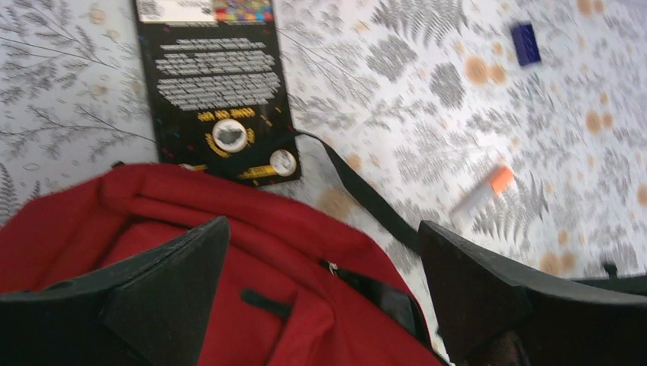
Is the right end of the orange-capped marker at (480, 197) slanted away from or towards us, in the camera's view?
Away from us
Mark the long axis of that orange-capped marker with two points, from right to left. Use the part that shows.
(510, 169) and (452, 223)
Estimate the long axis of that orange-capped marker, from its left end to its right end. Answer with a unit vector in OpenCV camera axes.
(0.77, -0.58, 0.27)
